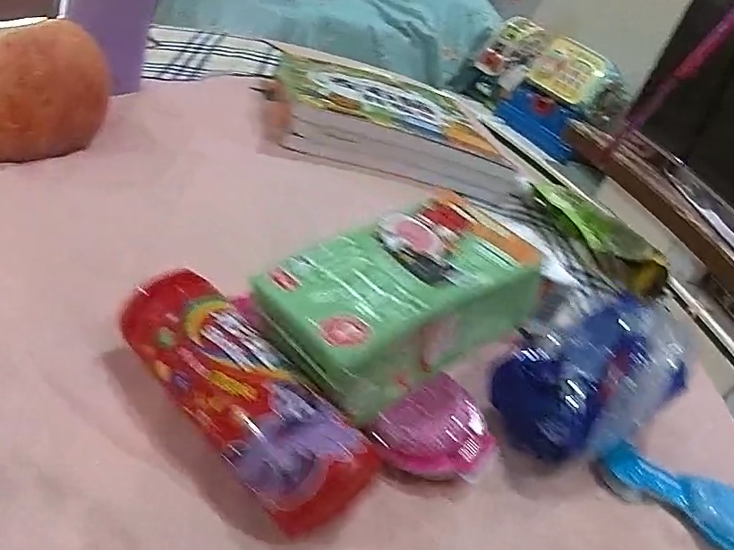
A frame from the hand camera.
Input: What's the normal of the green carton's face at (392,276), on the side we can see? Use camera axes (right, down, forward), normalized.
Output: [0.04, -0.74, -0.67]
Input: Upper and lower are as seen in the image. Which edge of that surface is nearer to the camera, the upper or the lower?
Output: the lower edge
